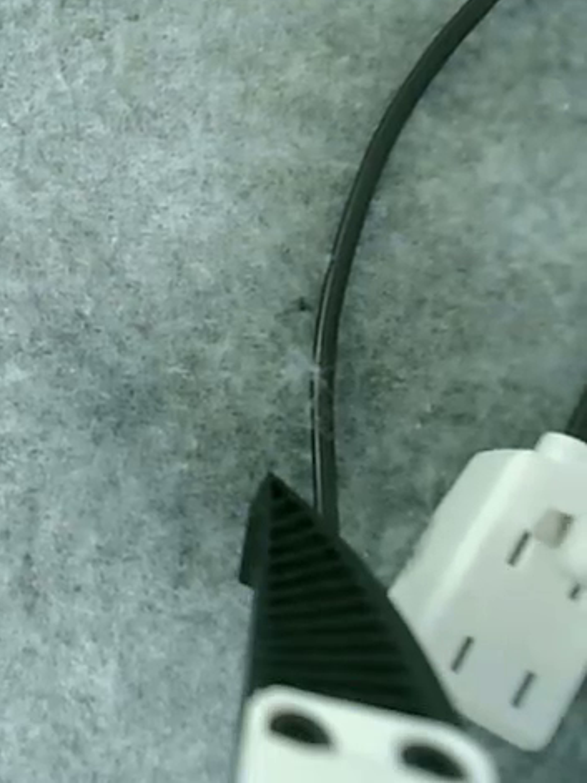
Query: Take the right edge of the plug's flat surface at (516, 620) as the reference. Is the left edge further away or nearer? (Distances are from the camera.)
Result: nearer
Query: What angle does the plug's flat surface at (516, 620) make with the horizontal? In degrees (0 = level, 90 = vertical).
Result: 2°
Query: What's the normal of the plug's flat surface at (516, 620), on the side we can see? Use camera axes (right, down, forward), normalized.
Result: x=0.14, y=-0.10, z=-0.99
